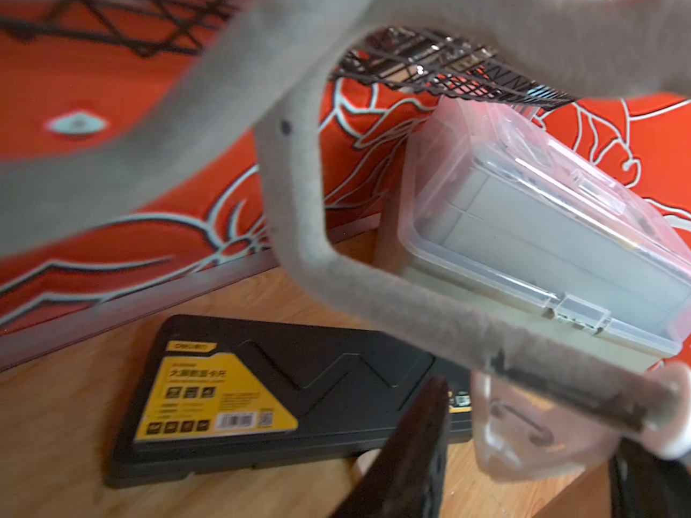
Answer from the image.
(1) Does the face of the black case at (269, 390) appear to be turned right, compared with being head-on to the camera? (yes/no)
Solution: Yes.
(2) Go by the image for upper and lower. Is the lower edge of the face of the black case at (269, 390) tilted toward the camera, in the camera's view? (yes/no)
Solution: Yes.
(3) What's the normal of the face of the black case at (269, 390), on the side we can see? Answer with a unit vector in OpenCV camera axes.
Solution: x=0.36, y=-0.65, z=-0.66
